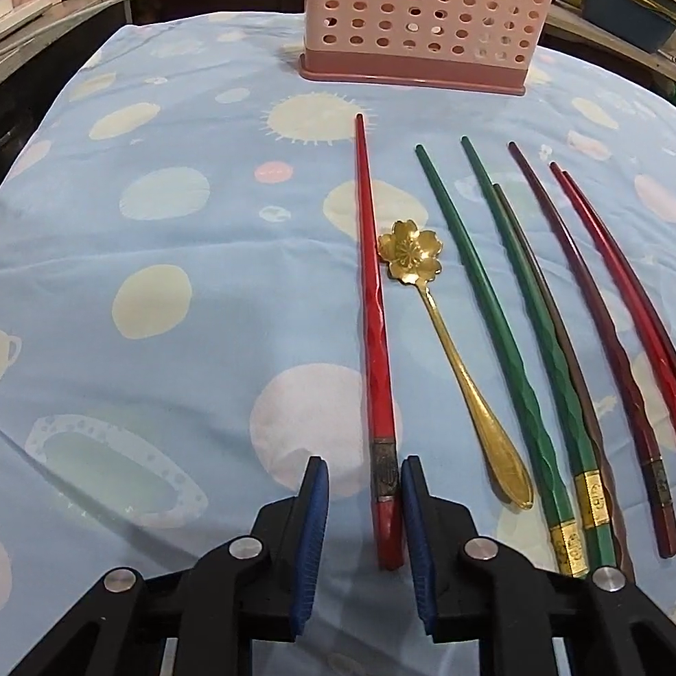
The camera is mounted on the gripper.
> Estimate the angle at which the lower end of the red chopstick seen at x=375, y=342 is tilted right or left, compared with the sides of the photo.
right by 4°
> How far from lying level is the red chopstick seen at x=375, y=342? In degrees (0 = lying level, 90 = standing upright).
0°
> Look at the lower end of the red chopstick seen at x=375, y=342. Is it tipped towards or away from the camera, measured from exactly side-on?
towards the camera
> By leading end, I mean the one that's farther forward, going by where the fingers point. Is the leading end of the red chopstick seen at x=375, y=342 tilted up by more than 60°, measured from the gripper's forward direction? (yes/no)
no
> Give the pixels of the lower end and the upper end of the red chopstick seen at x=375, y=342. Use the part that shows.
x=390, y=570 and x=358, y=114
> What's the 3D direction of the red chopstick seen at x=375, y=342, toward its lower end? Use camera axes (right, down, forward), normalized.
[0.02, 0.85, -0.53]
